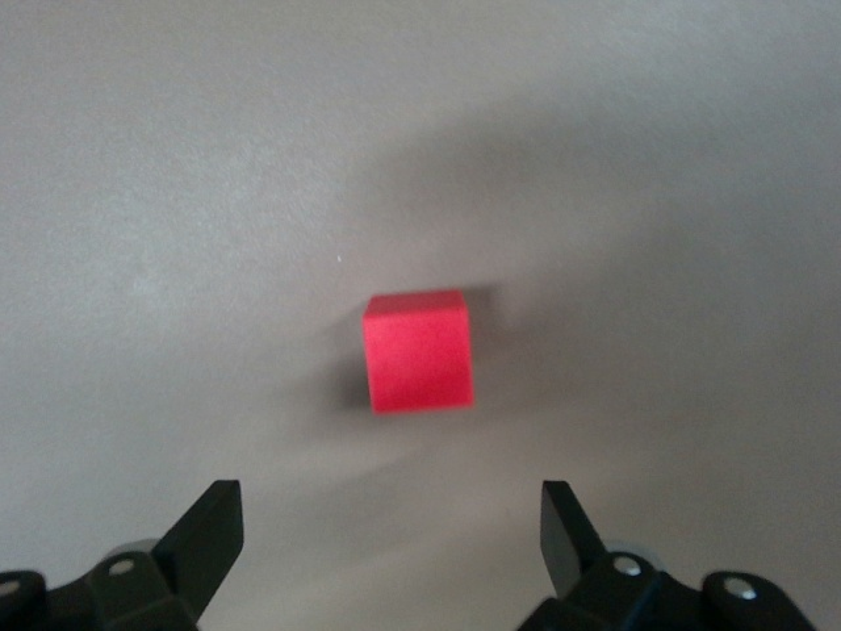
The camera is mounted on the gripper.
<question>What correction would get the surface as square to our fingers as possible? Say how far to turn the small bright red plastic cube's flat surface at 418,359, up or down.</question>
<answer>Turn it up by 7 degrees</answer>
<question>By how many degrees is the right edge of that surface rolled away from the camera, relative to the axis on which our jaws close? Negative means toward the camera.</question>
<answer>-1</answer>
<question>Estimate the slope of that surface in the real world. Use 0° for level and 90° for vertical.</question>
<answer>2 degrees</answer>
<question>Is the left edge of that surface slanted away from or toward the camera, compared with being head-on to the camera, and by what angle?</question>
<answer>Away by 2 degrees</answer>
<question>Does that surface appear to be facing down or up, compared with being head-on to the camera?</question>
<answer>Down</answer>
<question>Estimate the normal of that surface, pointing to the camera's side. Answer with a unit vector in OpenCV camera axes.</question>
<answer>(-0.03, 0.21, -0.98)</answer>
